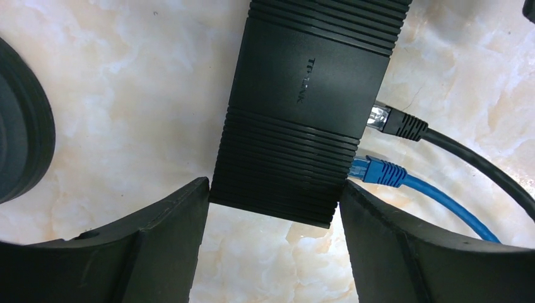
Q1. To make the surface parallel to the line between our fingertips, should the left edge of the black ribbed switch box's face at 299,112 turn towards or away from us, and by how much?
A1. Turn it away from us by 1°

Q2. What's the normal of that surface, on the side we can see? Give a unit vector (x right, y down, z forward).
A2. (0.00, 0.26, -0.97)

